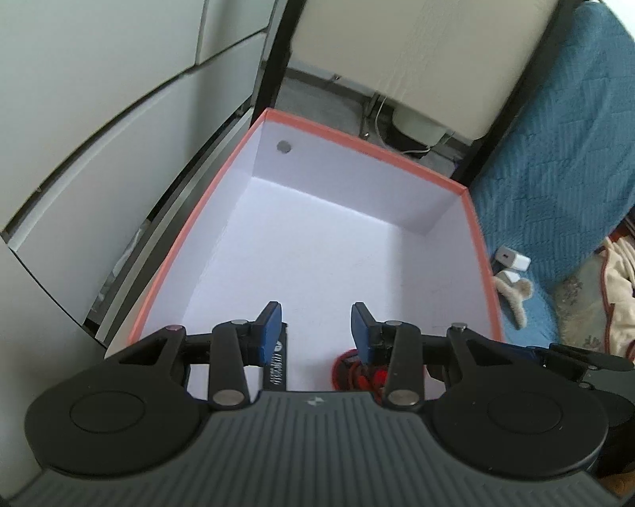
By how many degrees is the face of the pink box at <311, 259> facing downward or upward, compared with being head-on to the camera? up by 34 degrees
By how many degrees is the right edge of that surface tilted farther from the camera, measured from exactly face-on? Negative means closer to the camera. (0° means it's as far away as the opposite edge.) 19
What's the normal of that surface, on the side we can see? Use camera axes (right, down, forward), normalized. x=0.30, y=-0.55, z=-0.78
